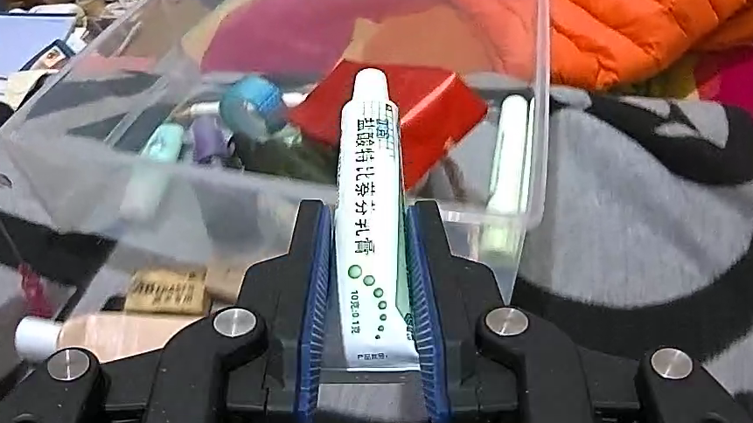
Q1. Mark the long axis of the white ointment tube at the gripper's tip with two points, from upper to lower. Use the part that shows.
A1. (369,69) and (370,371)

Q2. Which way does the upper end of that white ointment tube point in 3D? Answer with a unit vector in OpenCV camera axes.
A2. x=-0.01, y=-0.88, z=0.48

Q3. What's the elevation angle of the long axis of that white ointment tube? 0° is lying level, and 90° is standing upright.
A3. 13 degrees

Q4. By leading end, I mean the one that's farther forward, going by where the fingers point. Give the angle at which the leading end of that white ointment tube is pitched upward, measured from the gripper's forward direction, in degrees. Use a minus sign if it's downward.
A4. 33

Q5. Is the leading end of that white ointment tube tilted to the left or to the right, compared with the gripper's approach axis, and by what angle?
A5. 1 degree right

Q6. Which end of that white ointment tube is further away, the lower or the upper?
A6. Upper

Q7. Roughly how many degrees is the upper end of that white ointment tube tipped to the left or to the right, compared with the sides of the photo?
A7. 0 degrees

